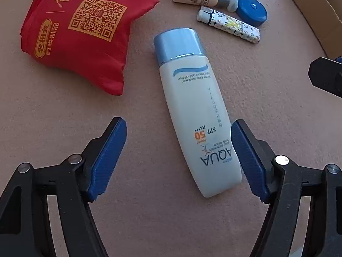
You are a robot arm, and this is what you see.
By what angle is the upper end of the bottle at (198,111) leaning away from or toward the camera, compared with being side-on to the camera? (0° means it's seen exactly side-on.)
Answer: 3 deg away from the camera
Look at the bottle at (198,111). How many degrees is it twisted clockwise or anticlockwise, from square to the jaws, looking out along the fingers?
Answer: 20 deg anticlockwise
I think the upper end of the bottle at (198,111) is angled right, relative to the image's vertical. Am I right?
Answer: nope
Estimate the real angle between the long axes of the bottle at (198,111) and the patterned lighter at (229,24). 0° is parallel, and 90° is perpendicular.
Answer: 58 deg
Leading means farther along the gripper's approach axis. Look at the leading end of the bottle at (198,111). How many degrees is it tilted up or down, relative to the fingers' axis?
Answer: 58 deg up
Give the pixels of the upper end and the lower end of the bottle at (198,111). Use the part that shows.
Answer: (172,29) and (223,192)
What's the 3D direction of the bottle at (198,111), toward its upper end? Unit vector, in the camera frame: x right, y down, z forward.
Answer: x=-0.28, y=-0.96, z=0.00
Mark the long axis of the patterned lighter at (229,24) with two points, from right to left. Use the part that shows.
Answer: (260,38) and (198,11)
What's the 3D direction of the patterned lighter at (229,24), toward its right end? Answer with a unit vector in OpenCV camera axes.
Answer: x=0.94, y=0.28, z=0.17
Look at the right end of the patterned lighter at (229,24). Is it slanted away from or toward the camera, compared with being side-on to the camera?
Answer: away from the camera
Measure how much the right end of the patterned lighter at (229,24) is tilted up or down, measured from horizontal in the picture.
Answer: 23 deg down
